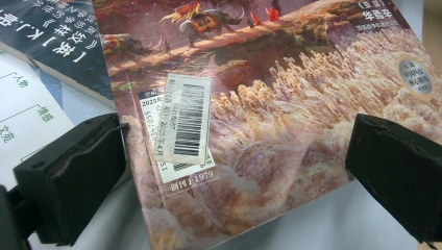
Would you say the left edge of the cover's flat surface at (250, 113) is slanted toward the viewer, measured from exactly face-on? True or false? true
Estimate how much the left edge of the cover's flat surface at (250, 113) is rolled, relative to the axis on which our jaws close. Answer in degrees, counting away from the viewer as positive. -10
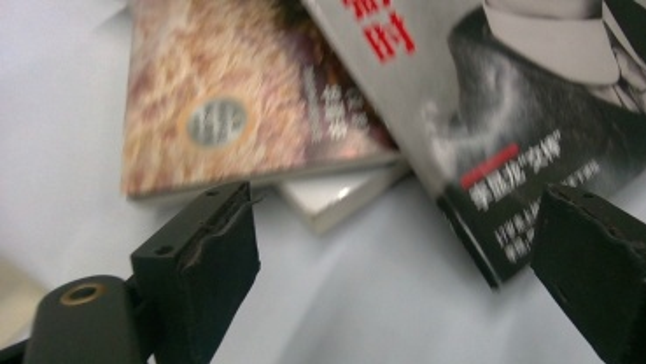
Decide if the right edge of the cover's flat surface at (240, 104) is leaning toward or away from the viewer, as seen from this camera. toward the viewer
